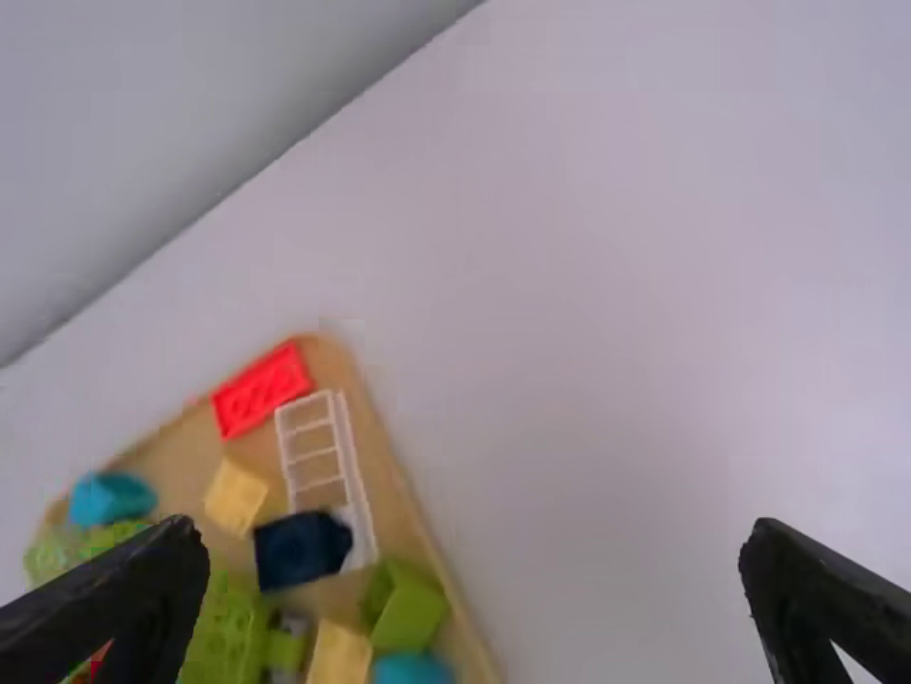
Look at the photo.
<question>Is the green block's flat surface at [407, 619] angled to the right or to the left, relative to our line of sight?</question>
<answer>Right</answer>
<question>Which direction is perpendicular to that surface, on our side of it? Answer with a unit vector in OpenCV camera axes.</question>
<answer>[0.29, 0.05, -0.96]</answer>
